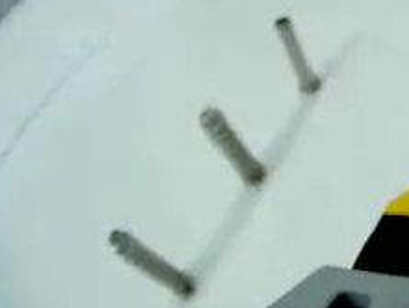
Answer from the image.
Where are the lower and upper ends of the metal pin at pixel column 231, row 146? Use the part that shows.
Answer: column 260, row 182 and column 204, row 109
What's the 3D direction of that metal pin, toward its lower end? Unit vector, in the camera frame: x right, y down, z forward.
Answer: x=0.52, y=0.58, z=0.63
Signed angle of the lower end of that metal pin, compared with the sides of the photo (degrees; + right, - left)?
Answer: 38
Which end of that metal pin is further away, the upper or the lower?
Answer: lower
